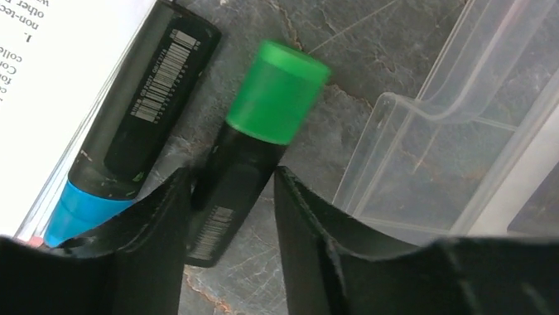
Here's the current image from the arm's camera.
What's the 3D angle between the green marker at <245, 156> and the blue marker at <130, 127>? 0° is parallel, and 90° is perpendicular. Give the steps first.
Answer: Ends: upper <297, 51>; lower <191, 265>
Axis, lower to upper (right, down, forward): x=0.44, y=-0.81, z=-0.39
Other ends: upper <189, 11>; lower <67, 253>
Other axis, lower to upper: x=0.54, y=-0.79, z=-0.30
Result: 8 degrees
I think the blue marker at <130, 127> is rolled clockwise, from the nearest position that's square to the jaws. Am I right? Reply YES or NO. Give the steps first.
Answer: Ends: upper <189, 11>; lower <67, 253>
Axis, lower to upper (right, down, forward): x=0.54, y=-0.79, z=-0.30
Fingers: x=-0.07, y=-0.82, z=0.57
Result: YES
